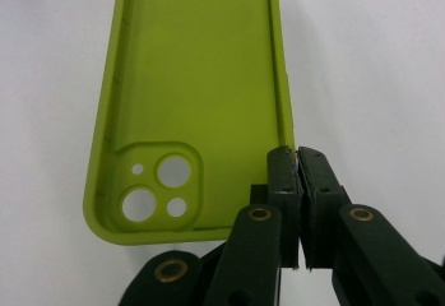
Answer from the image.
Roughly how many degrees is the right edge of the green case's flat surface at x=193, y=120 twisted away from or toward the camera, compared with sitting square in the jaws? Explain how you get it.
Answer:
Normal (right, down, forward): [-0.04, -0.31, -0.95]
Line between the fingertips: [0.99, 0.01, -0.16]
Result: Away by 7 degrees.
